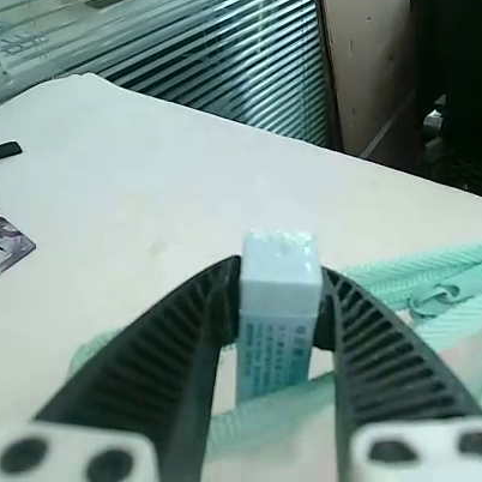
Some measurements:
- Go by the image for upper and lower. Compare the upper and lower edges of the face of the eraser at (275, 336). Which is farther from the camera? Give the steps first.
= Normal (right, down, forward): [-0.11, 0.54, -0.84]
Result: Lower
